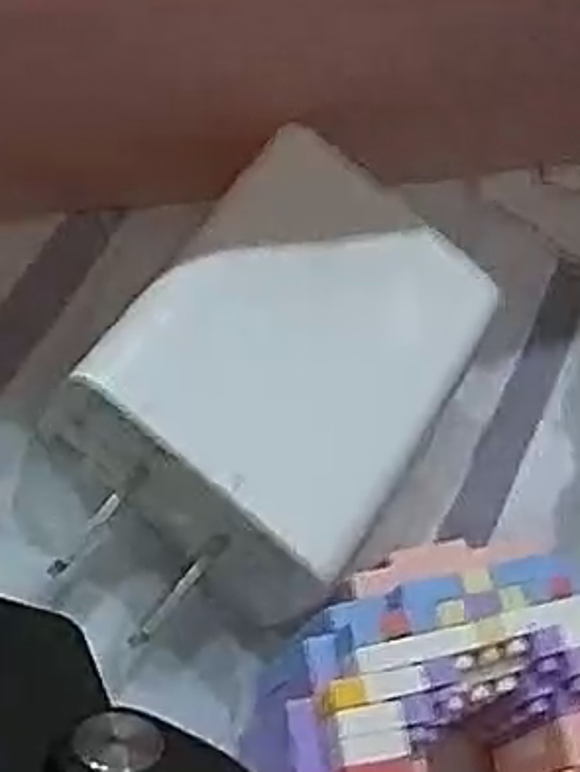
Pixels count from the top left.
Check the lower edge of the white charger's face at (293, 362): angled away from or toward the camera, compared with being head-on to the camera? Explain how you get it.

Normal (right, down, forward): (0.37, -0.40, -0.84)
Result: toward

